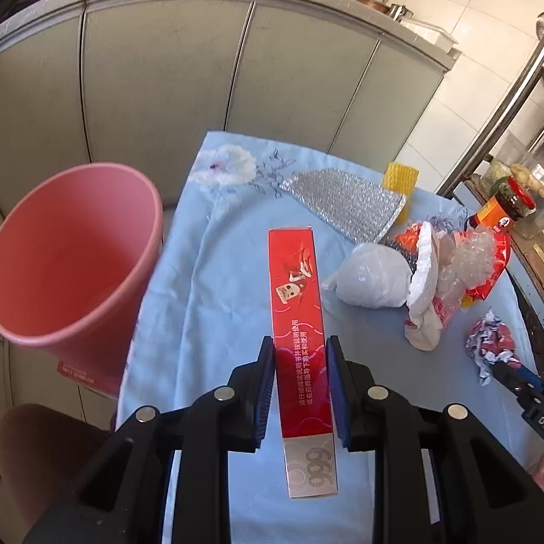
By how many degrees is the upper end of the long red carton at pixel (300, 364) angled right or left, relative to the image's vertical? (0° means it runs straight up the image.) left by 6 degrees
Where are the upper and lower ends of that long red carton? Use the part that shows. (288, 227) and (314, 497)
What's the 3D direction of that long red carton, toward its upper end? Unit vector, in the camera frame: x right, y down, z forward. [-0.05, -0.91, 0.42]
